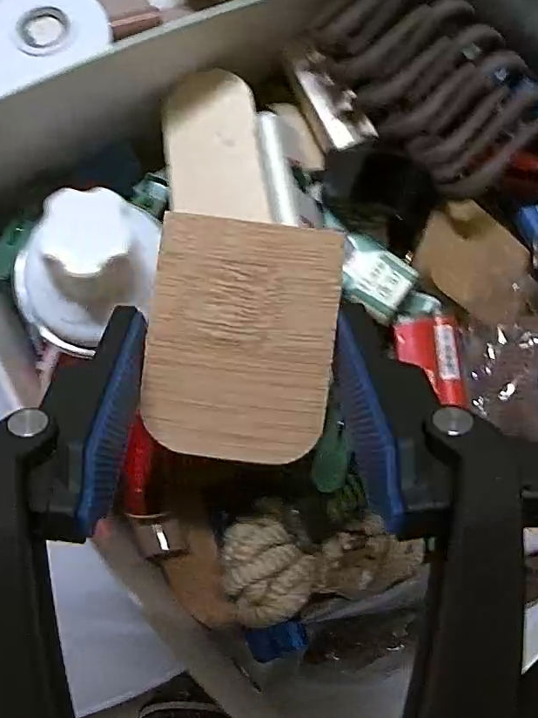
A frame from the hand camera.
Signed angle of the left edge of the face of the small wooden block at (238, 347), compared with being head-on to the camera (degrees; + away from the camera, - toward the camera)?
0
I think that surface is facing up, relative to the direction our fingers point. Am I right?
yep
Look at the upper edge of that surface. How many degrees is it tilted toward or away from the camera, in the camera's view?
6 degrees toward
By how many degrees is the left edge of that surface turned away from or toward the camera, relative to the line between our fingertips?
1 degree away
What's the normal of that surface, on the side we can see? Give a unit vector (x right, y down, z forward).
x=0.06, y=0.13, z=-0.99
